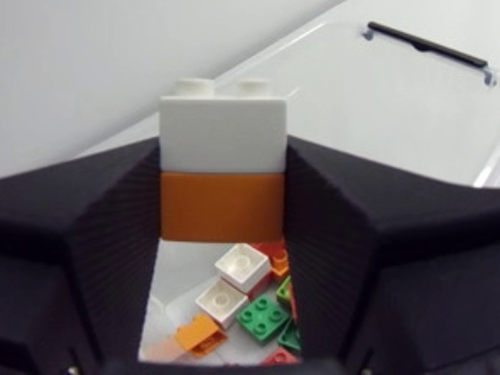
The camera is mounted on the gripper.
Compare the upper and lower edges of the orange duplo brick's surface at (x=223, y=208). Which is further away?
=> Lower
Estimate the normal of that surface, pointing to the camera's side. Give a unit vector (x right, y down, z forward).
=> x=0.06, y=0.27, z=-0.96
